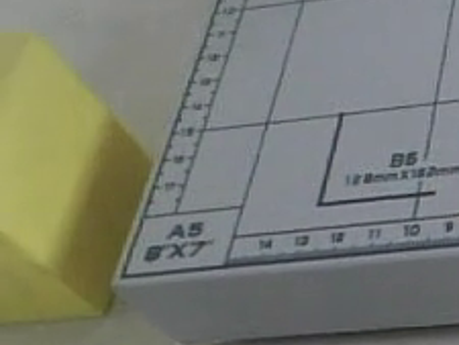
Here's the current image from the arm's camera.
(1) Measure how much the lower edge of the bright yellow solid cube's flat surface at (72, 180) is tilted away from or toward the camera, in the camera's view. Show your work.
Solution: Normal (right, down, forward): [0.80, -0.14, -0.59]
Result: 12° toward
